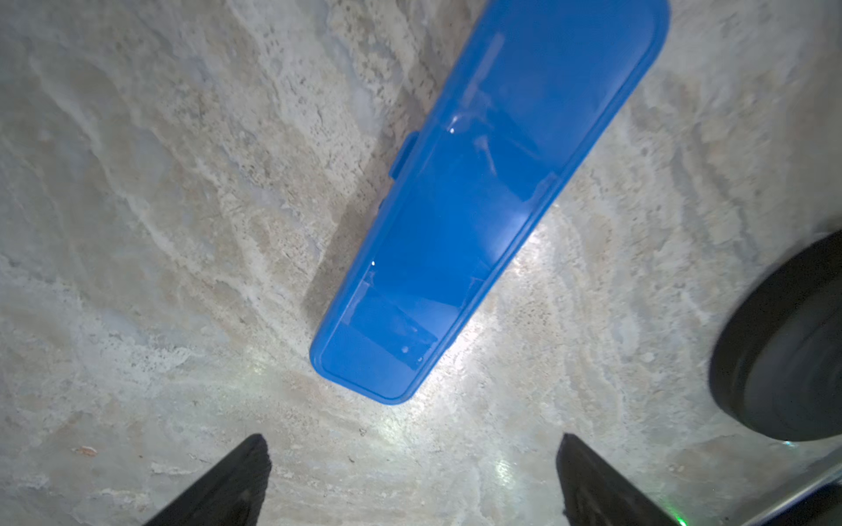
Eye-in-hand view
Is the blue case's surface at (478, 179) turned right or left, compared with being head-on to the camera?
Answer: Right.
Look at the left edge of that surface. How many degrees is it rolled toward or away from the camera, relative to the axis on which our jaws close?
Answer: Toward the camera by 3°.
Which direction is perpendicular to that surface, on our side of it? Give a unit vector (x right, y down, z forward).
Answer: (0.08, 0.35, -0.94)
